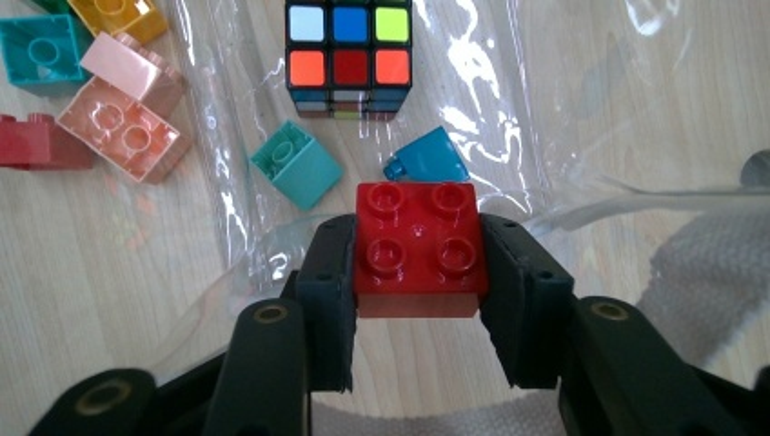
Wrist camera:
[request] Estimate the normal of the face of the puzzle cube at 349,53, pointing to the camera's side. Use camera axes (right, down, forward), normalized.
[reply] [0.11, 0.04, -0.99]
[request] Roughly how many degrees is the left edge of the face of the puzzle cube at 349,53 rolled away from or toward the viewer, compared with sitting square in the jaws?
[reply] 6 degrees toward.
